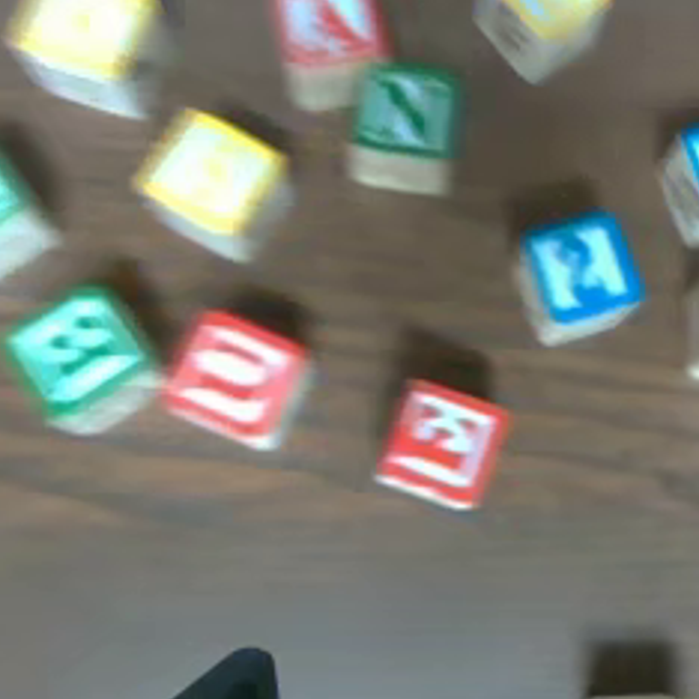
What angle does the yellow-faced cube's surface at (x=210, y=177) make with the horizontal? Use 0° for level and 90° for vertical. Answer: 3 degrees
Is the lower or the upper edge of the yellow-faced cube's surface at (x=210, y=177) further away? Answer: Upper
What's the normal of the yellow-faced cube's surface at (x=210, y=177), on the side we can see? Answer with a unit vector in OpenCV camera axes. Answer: x=-0.04, y=-0.16, z=-0.99
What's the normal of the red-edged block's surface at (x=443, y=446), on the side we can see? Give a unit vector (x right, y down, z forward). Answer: x=-0.05, y=-0.21, z=-0.98
